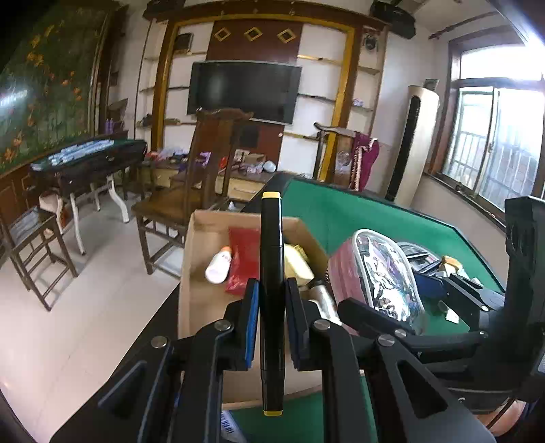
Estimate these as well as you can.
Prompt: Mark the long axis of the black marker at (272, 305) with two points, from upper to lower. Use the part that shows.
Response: (271, 191) and (273, 415)

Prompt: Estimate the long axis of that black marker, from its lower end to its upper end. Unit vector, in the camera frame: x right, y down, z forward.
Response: [-0.01, -0.92, 0.38]

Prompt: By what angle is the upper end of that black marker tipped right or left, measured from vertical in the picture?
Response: 1 degree left

